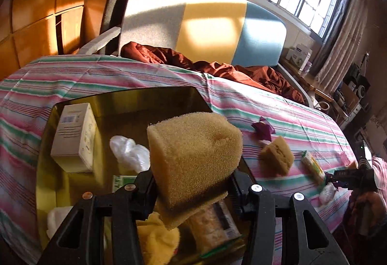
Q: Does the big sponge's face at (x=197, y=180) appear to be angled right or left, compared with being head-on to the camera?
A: right
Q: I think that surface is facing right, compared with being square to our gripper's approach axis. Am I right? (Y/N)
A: Y
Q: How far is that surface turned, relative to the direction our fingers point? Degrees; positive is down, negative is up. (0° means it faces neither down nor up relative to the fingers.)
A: 2
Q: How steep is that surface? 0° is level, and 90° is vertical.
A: 57°
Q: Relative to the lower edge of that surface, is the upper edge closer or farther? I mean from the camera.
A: closer
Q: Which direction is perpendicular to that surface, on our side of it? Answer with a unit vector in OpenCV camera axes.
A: x=0.41, y=0.34, z=-0.85
